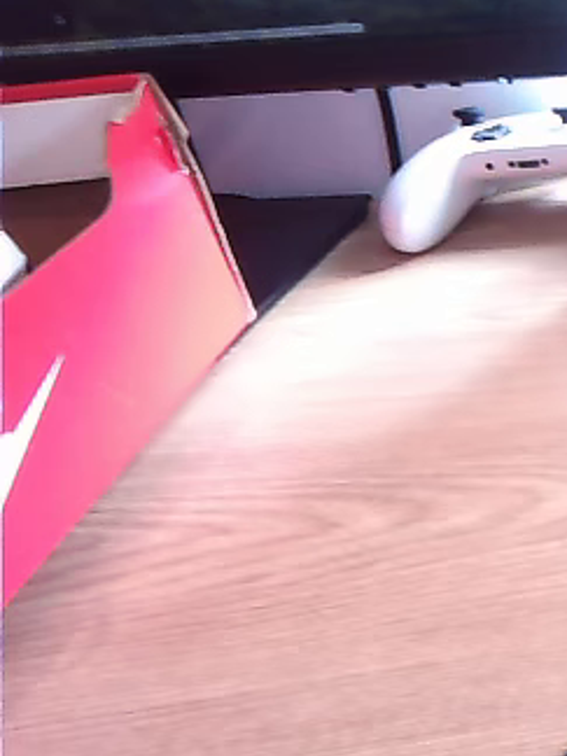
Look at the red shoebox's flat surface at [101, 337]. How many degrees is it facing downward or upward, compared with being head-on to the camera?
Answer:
1 deg up
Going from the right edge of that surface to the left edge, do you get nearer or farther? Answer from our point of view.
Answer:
Nearer
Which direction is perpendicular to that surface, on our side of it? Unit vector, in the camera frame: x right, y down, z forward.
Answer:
x=0.91, y=0.00, z=-0.41
